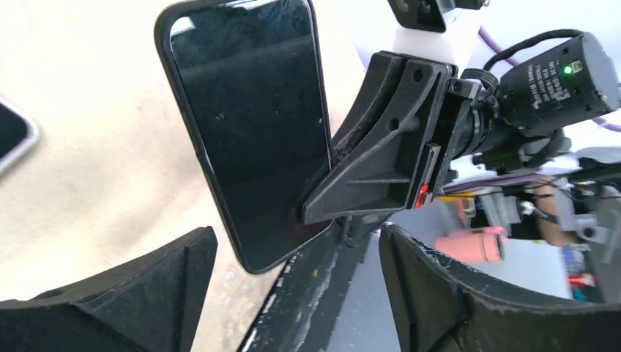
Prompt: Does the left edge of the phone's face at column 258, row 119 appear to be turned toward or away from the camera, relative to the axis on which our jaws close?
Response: toward

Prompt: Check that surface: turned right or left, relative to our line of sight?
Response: right

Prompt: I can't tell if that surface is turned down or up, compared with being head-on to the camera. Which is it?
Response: down

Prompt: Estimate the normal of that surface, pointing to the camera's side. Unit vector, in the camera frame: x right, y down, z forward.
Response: (0.61, 0.37, -0.70)

